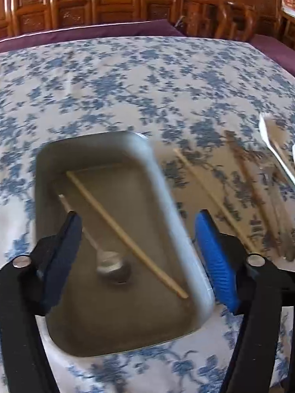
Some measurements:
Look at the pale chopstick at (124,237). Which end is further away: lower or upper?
upper

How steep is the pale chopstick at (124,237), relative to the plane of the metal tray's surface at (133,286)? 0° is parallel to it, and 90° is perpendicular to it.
0 degrees

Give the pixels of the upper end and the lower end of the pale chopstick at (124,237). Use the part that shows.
(67,170) and (186,299)

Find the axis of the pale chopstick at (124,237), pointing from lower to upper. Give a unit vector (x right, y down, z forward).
[-0.68, -0.64, 0.36]

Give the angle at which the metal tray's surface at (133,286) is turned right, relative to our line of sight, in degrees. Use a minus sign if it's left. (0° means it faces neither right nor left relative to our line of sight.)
1

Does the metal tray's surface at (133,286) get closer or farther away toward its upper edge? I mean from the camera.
farther away

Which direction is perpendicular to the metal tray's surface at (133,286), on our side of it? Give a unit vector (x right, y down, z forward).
[0.07, -0.54, -0.84]

